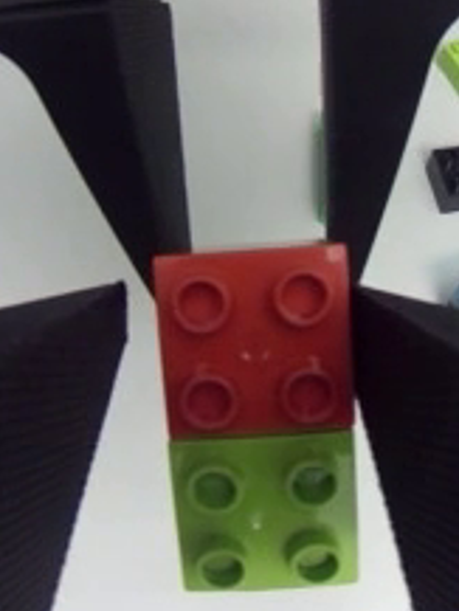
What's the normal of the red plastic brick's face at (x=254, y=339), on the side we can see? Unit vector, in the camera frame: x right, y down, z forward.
x=-0.05, y=0.07, z=-1.00
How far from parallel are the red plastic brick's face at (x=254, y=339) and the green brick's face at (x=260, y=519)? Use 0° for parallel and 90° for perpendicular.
3 degrees.
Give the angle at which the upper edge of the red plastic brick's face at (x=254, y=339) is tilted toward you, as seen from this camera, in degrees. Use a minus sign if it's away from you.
7
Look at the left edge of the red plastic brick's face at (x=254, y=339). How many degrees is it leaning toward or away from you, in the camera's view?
0 degrees.
